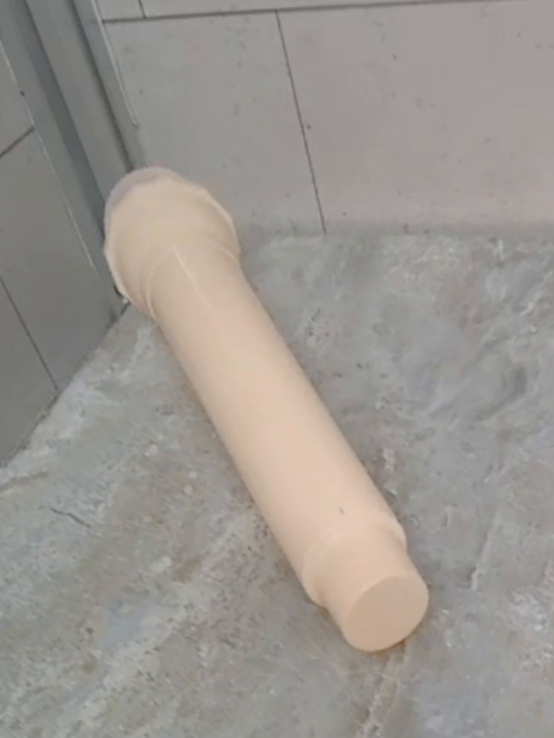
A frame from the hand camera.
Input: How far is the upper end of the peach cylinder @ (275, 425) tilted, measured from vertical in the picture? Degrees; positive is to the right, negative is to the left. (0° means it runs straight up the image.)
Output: -29
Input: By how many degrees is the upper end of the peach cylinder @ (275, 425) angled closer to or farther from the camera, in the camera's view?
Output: 55° farther
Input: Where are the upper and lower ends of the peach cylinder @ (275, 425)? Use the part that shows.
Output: (135, 171) and (395, 646)
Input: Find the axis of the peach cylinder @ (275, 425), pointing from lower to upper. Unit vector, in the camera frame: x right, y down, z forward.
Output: (-0.31, -0.51, 0.80)
